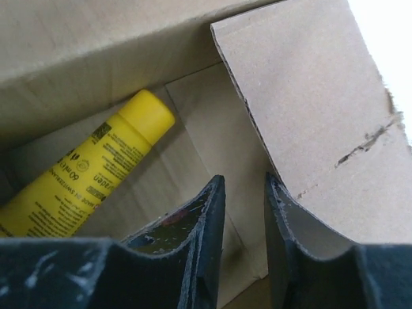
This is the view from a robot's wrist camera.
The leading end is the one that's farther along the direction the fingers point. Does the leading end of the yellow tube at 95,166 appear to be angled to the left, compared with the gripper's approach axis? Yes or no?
No
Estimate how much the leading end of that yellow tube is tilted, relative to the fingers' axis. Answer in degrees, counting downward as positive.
-15
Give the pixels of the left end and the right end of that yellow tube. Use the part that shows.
14,246 and 160,101
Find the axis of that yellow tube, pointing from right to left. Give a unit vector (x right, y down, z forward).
x=-0.63, y=0.74, z=-0.22
